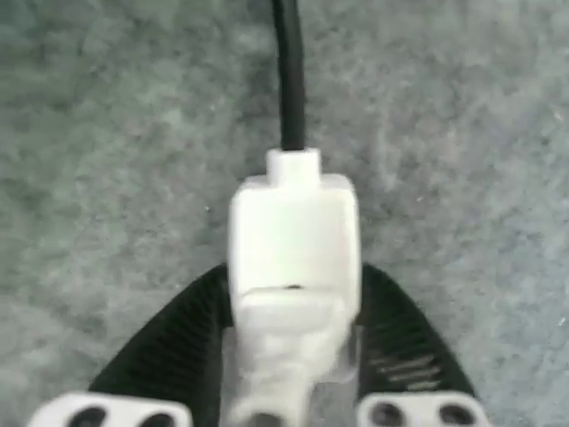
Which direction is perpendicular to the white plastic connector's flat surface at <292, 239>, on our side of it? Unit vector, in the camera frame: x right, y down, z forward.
x=-0.07, y=0.35, z=-0.94
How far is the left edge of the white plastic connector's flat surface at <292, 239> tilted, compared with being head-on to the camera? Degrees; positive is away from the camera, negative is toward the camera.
3
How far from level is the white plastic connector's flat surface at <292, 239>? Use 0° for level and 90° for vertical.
10 degrees
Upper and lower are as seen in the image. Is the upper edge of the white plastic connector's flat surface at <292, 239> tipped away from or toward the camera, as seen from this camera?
toward
